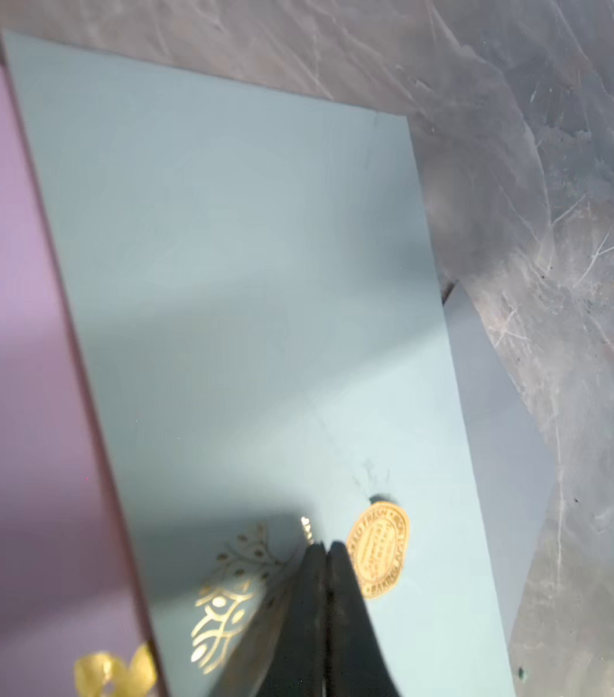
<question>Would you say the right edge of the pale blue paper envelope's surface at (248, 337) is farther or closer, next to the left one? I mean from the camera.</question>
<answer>Farther</answer>
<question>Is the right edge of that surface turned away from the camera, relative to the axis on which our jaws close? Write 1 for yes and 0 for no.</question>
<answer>1</answer>
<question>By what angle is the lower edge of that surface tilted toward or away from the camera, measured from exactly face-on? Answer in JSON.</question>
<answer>{"direction": "toward", "degrees": 5}</answer>
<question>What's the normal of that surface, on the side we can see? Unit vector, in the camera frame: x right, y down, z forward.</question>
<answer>x=0.58, y=-0.05, z=-0.81</answer>
